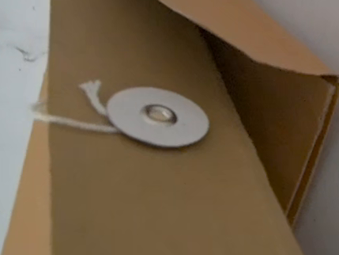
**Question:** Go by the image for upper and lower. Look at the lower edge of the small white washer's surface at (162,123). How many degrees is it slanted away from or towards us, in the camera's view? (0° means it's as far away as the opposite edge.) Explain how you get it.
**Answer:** Normal (right, down, forward): (0.23, -0.85, -0.48)
Result: towards by 61°

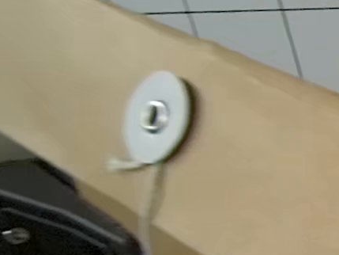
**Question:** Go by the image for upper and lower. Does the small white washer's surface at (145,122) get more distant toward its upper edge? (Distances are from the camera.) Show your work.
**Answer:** Normal (right, down, forward): (-0.82, -0.31, -0.49)
Result: yes

